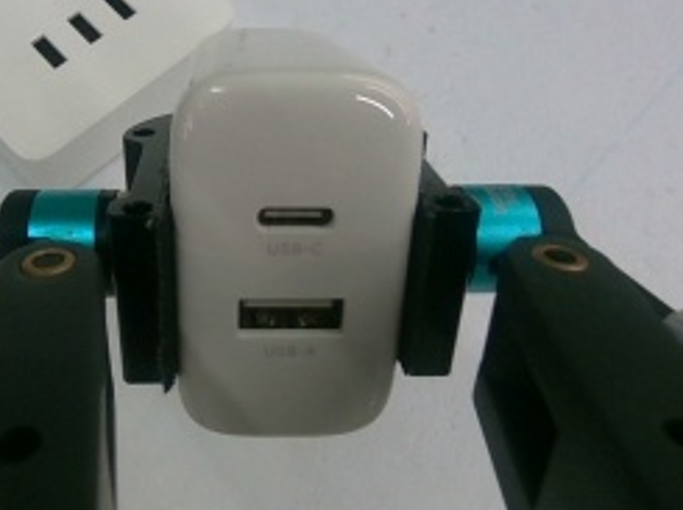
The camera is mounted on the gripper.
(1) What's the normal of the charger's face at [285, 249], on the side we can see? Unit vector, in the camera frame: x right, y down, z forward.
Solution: (0.23, 0.41, -0.88)
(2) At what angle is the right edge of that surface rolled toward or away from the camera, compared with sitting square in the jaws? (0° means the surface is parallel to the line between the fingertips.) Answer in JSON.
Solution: {"direction": "away", "degrees": 3}
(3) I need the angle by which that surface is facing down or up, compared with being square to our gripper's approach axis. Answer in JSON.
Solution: {"direction": "down", "degrees": 1}
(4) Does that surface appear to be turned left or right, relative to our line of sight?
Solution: Right.
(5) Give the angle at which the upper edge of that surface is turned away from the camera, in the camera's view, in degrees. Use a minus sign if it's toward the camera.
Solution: -24
